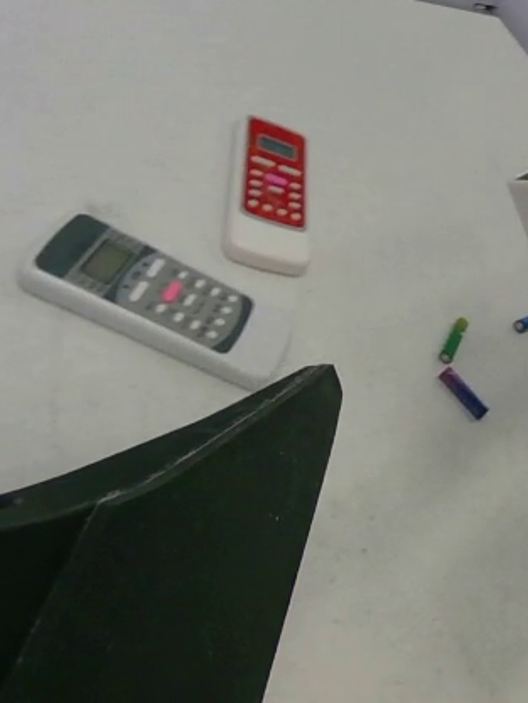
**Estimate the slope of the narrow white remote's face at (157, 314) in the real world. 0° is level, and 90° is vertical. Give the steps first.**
Normal (right, down, forward): [0.34, -0.47, -0.81]
Up: [0.34, -0.50, -0.80]
Result: 2°.

